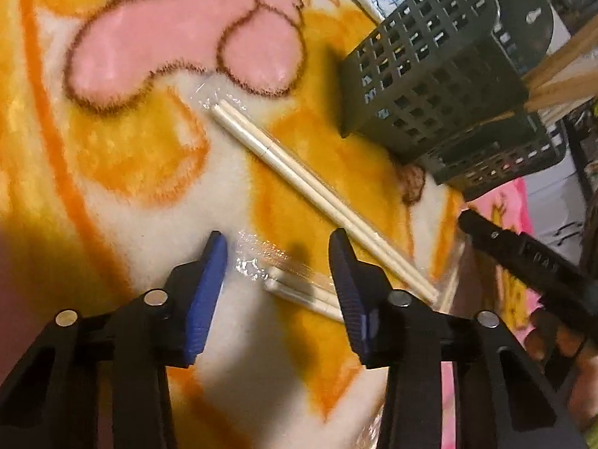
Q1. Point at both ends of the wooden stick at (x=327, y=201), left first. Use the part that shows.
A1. (x=213, y=104) and (x=437, y=298)

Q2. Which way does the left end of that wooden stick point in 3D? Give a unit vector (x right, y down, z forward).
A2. (-0.73, -0.58, -0.36)

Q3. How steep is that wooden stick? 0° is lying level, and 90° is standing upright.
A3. 0°

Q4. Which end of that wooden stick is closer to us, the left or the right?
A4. left

